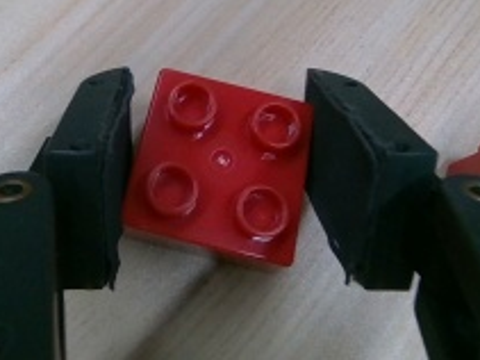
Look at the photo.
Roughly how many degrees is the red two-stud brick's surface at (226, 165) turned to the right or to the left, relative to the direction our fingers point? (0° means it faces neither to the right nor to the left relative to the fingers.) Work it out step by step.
Normal (right, down, forward): (0.18, -0.15, -0.97)
Fingers: (-0.11, -0.47, 0.87)
Result: 4° to the right

